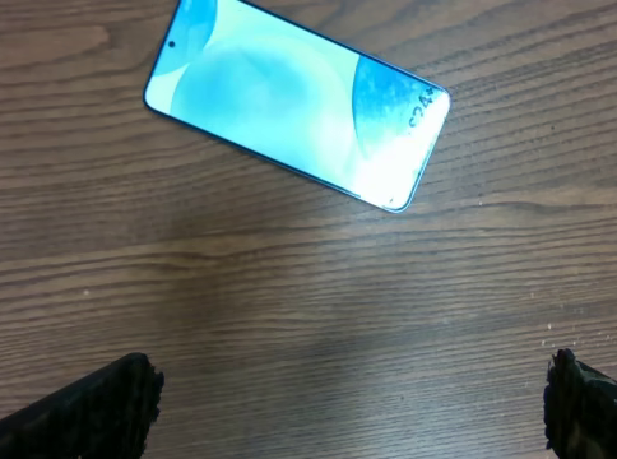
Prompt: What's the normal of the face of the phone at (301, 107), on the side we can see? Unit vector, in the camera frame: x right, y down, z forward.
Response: (-0.06, 0.07, -1.00)

